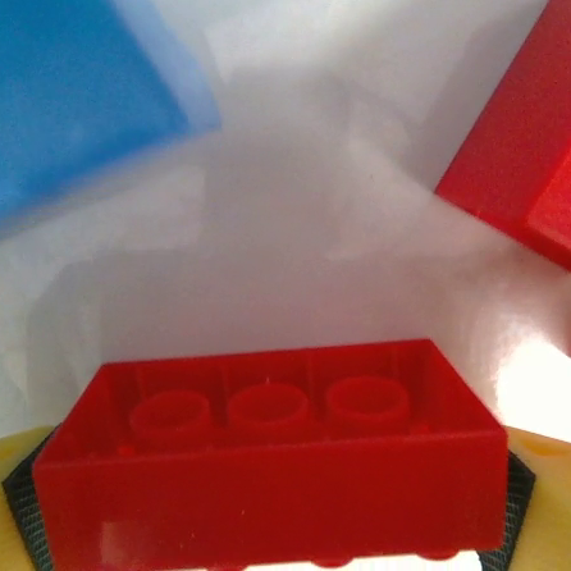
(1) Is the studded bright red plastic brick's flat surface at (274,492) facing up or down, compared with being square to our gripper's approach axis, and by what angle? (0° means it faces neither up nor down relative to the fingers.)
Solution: Up by 17°
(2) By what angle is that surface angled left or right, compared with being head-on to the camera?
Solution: Right by 2°
